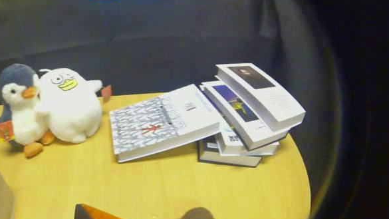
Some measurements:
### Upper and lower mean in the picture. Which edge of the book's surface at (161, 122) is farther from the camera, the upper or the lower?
Upper.

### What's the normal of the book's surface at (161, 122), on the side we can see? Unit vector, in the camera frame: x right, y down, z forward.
(-0.10, -0.78, -0.62)

